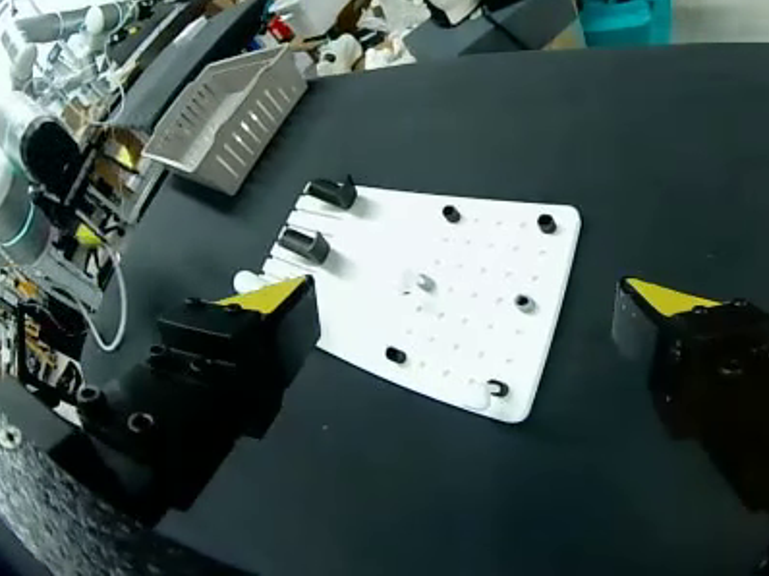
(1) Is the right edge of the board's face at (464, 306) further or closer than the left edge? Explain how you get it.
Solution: Normal (right, down, forward): (-0.54, -0.35, -0.77)
Result: Closer
